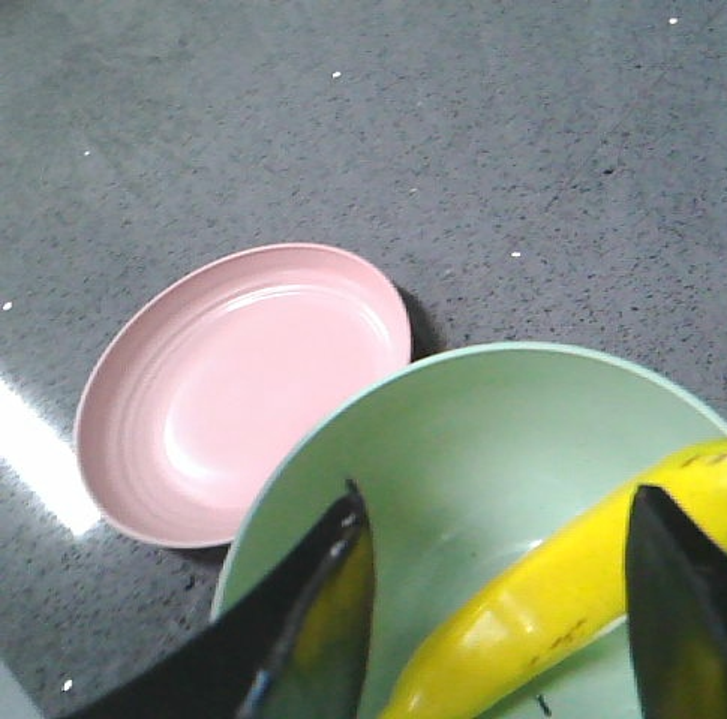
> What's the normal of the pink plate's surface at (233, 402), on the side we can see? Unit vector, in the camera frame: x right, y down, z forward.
[-0.36, -0.55, -0.76]
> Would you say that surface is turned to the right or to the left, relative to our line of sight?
left
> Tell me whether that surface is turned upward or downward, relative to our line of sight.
up
